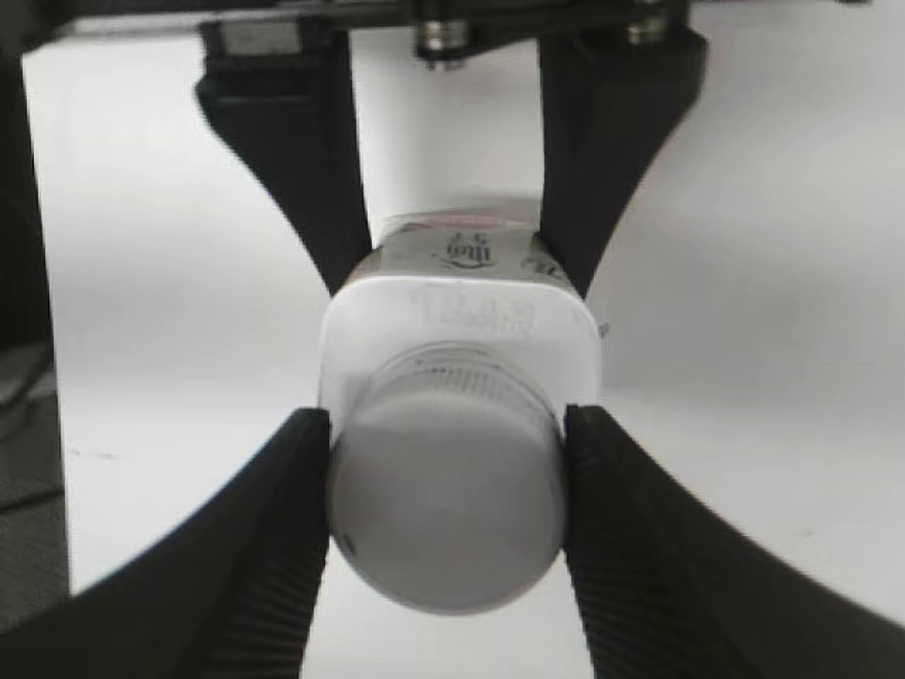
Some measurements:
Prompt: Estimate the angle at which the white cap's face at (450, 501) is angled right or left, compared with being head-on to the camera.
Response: 3° left

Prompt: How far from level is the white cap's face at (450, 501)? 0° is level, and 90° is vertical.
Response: 7°

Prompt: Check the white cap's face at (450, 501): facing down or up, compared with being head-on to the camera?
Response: down

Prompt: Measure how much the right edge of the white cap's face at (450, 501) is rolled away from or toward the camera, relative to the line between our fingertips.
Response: 4° toward

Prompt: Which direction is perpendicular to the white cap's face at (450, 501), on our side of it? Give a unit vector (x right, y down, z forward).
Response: (-0.05, 0.13, -0.99)

